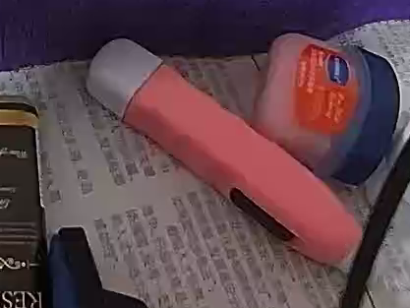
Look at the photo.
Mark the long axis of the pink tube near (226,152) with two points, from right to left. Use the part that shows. (352,252) and (96,54)
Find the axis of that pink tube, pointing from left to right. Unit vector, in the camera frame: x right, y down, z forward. x=0.80, y=0.60, z=0.00
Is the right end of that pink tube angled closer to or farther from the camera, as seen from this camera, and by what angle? 1 degree farther from the camera
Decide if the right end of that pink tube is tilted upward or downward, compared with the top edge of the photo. Downward
